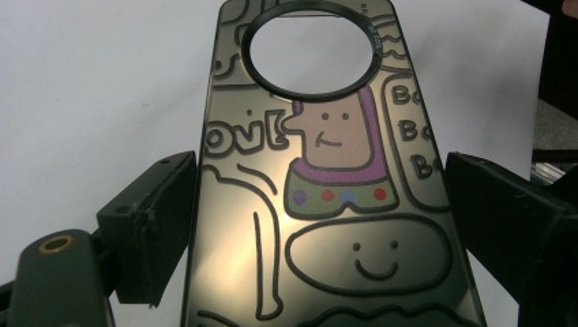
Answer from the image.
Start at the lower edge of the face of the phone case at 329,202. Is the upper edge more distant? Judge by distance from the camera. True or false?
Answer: true
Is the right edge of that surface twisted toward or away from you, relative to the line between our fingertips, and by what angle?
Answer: 0 degrees
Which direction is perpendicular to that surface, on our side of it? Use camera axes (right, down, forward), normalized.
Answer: [0.00, -0.45, -0.89]
